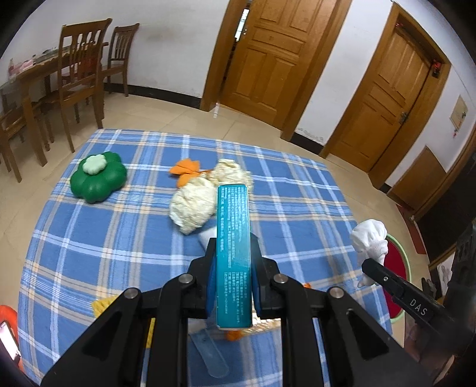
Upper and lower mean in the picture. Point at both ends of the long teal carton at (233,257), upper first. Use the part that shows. (234,183) and (233,329)
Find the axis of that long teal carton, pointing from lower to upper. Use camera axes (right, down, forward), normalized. [-0.01, -0.86, 0.50]
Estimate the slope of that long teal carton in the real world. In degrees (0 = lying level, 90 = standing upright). 13 degrees
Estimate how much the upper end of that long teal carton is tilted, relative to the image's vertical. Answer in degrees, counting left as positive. 0
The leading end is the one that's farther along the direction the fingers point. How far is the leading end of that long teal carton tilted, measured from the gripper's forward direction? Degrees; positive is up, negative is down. 45
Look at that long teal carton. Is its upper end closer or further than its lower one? Further
